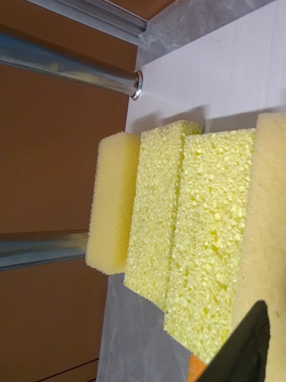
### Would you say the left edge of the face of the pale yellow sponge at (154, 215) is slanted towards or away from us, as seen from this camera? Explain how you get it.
Normal (right, down, forward): (-0.95, -0.06, -0.32)
Result: Away

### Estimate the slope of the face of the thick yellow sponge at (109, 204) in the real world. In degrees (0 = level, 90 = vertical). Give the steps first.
Normal (right, down, forward): (-0.93, -0.05, -0.37)
Up: (-0.94, -0.07, -0.32)
Result: 3°

